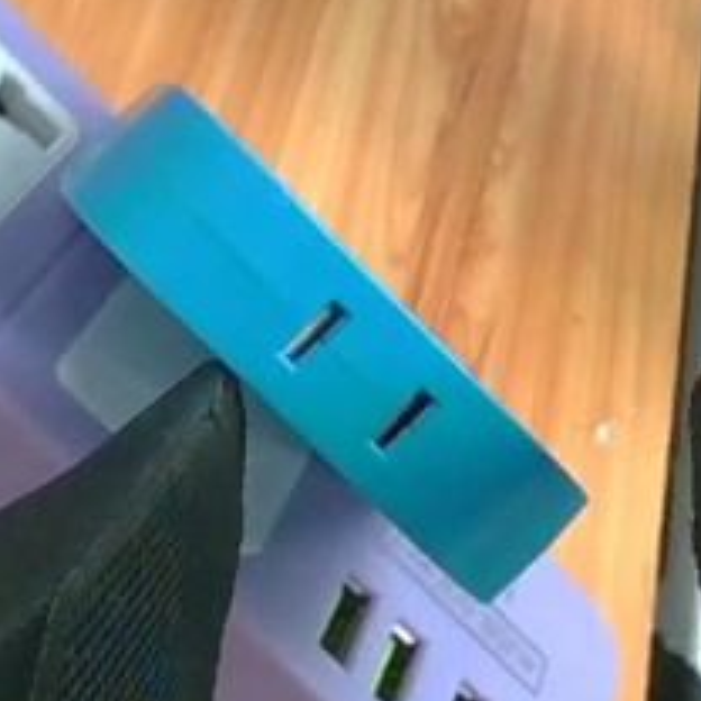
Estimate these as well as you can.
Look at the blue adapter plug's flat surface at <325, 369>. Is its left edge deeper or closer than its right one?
closer
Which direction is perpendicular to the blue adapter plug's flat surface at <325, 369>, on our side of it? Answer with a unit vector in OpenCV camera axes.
[0.16, 0.15, -0.98]
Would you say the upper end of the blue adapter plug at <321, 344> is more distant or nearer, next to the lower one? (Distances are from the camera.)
nearer
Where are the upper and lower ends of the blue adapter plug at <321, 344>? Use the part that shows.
<110, 123> and <532, 563>
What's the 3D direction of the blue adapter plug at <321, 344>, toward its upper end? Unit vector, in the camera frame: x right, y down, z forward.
[-0.68, -0.71, -0.21]
